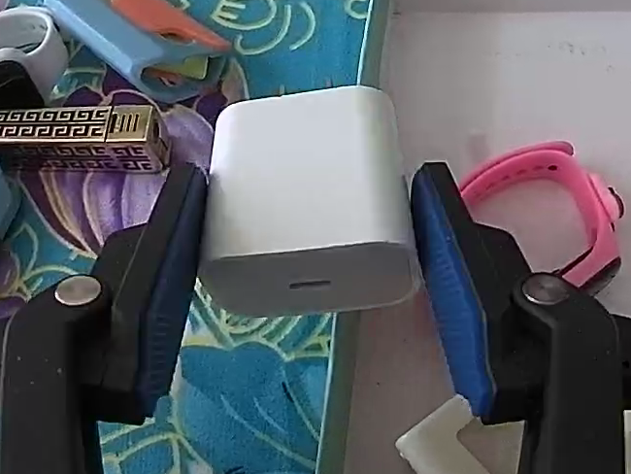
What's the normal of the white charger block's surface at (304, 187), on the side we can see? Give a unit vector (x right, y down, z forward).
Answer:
(-0.19, -0.53, -0.82)
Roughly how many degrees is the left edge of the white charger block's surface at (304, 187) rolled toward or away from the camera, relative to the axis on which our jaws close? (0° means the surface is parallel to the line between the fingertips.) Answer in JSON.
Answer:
{"direction": "away", "degrees": 12}
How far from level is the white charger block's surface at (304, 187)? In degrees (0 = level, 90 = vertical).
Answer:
14°.
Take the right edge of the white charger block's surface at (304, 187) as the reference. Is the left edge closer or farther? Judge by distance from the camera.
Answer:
Farther.
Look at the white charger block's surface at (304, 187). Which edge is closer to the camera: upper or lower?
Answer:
The lower edge.
